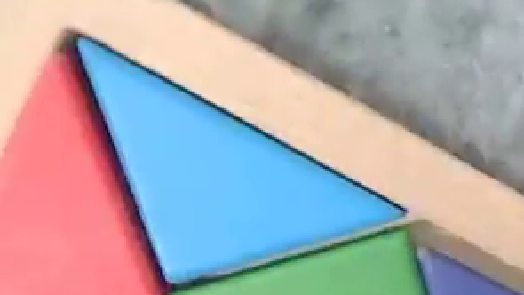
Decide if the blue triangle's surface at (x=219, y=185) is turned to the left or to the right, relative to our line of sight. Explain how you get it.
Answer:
Normal (right, down, forward): [-0.13, 0.02, -0.99]
Result: left
